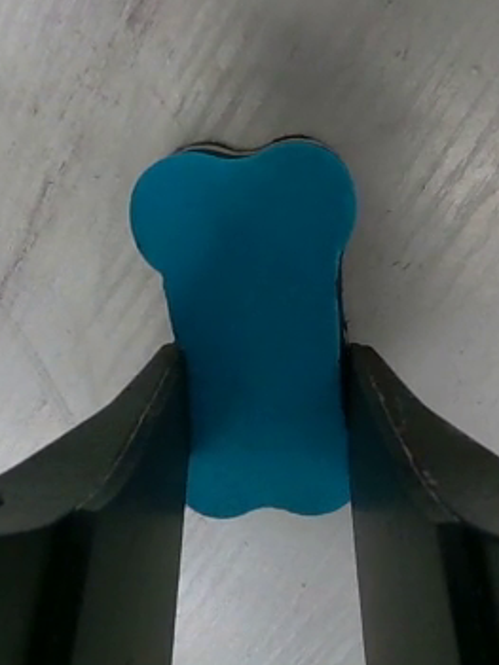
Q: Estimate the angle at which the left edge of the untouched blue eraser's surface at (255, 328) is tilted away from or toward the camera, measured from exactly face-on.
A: away from the camera by 2°
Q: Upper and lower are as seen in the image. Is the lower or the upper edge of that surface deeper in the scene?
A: the lower edge
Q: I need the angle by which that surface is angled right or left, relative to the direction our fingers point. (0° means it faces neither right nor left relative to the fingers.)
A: left by 1°
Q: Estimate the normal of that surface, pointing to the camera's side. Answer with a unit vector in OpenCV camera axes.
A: (-0.05, 0.31, -0.95)
